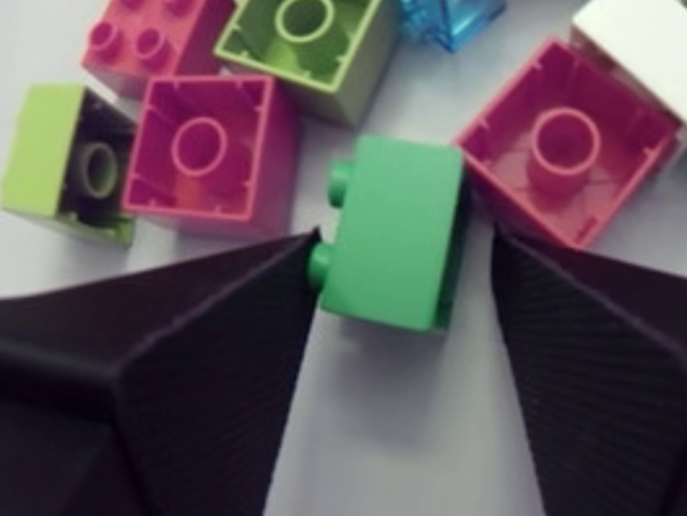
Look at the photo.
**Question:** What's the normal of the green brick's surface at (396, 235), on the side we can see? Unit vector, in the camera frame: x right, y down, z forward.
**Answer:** (-0.25, -0.14, -0.96)

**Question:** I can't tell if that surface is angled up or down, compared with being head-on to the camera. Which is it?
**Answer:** Up

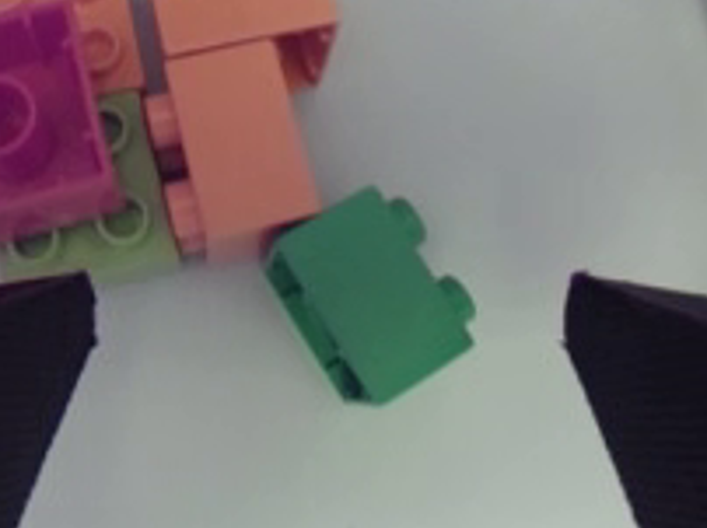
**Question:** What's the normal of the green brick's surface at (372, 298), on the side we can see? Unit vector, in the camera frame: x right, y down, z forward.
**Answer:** (0.15, -0.15, -0.98)

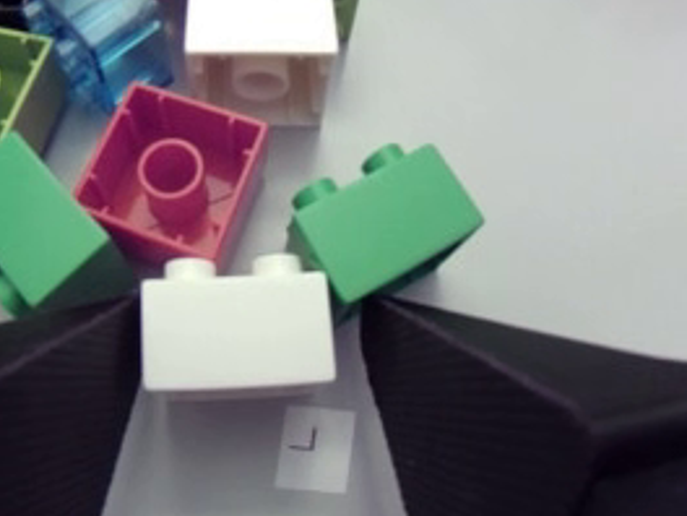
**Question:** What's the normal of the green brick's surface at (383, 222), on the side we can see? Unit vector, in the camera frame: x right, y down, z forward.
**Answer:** (0.15, -0.25, -0.96)

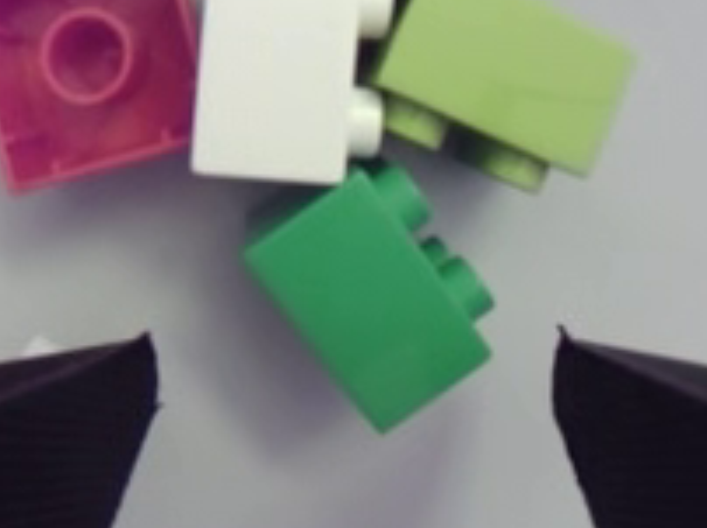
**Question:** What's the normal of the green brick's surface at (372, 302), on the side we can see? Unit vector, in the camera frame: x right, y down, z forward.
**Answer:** (0.11, 0.23, -0.97)

